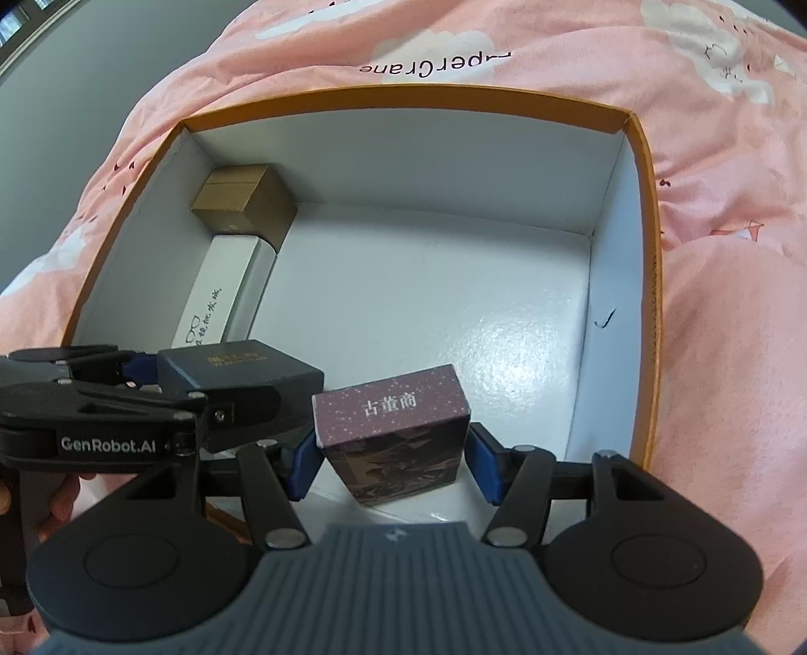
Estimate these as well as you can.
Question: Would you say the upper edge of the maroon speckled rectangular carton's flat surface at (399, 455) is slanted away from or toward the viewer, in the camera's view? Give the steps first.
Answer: Normal (right, down, forward): x=0.22, y=0.71, z=-0.67
Result: Toward.

